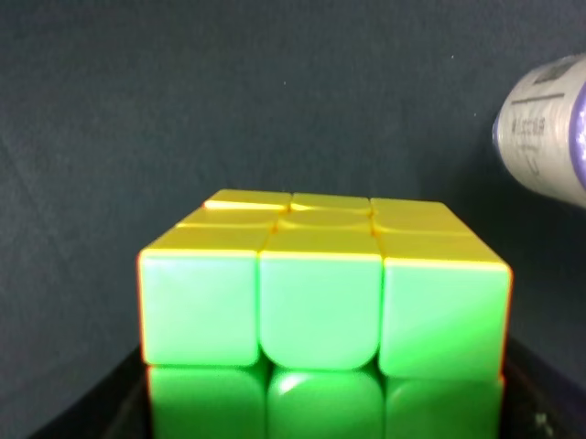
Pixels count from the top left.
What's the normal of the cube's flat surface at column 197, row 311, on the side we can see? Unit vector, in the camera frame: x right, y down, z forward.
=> x=-0.05, y=0.21, z=-0.98
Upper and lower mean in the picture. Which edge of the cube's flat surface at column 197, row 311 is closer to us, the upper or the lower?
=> Upper.
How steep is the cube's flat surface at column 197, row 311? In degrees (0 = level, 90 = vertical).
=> 4 deg.
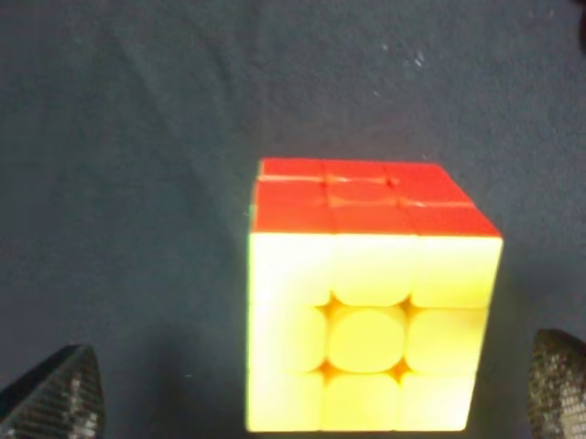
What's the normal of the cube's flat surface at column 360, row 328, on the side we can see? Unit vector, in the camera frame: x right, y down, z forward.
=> x=0.05, y=0.38, z=-0.93
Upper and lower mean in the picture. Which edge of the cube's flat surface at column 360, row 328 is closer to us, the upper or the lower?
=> Upper.
